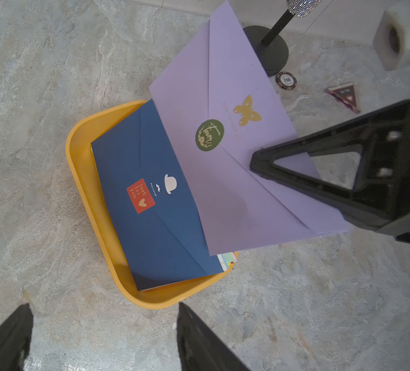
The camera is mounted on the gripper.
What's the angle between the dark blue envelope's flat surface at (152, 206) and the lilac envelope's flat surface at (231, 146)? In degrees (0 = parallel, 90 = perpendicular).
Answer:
12 degrees
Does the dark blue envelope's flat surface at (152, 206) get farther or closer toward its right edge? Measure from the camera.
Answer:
closer
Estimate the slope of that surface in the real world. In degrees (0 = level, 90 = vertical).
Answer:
44 degrees
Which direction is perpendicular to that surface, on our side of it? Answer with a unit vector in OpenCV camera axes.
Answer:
x=-0.19, y=0.01, z=-0.98
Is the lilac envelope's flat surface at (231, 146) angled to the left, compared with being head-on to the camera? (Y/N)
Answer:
Y
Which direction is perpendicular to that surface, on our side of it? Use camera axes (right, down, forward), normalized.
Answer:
x=-0.38, y=0.09, z=-0.92
